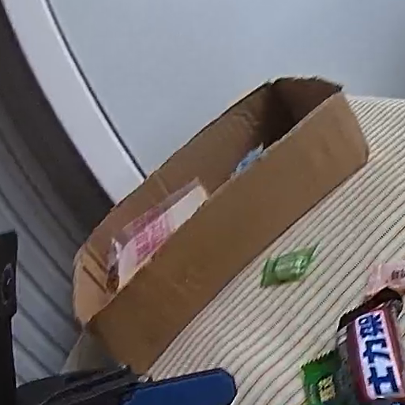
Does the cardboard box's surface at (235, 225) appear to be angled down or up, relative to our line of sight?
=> down
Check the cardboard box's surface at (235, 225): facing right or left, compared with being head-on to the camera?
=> right
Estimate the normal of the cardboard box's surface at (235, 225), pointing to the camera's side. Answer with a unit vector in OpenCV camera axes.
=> [0.33, 0.36, -0.87]
